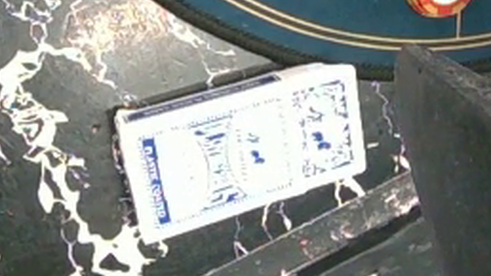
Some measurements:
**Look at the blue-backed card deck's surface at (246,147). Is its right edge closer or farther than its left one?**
Farther.

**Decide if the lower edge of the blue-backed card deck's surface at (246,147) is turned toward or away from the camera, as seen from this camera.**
Away from the camera.

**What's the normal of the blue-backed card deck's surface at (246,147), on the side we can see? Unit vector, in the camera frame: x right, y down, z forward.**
x=0.35, y=0.35, z=-0.87

